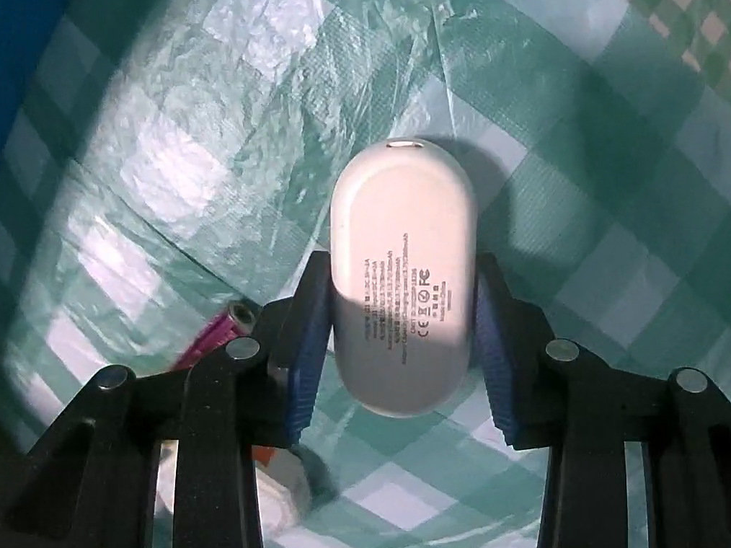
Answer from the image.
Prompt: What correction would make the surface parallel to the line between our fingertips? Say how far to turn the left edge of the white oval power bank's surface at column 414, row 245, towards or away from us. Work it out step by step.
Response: Normal (right, down, forward): x=-0.05, y=0.21, z=-0.98
Line between the fingertips: x=1.00, y=0.01, z=-0.07
Result: turn it 1° away from us

